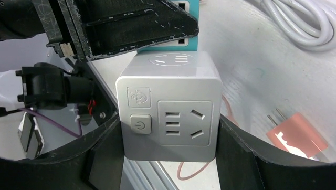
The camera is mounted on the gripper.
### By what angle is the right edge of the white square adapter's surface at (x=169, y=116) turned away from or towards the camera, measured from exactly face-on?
towards the camera by 5°

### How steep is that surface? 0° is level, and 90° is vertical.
39°

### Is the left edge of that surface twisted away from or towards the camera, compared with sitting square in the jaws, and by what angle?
away from the camera by 4°

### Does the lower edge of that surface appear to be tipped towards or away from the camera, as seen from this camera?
away from the camera

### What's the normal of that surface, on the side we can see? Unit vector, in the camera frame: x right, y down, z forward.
x=-0.08, y=0.36, z=-0.93

